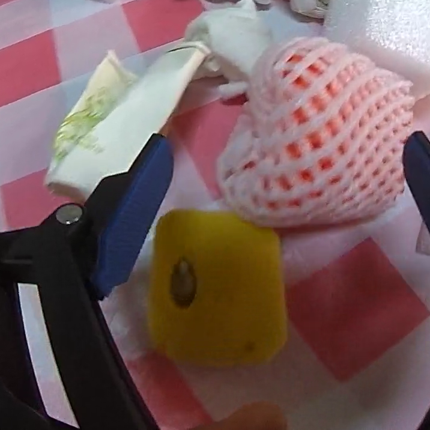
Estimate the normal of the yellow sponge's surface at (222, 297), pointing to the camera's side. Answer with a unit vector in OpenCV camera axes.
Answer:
x=-0.02, y=-0.25, z=-0.97
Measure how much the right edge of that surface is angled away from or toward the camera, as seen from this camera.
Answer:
0°
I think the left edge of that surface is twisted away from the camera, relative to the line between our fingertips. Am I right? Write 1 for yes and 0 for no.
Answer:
0
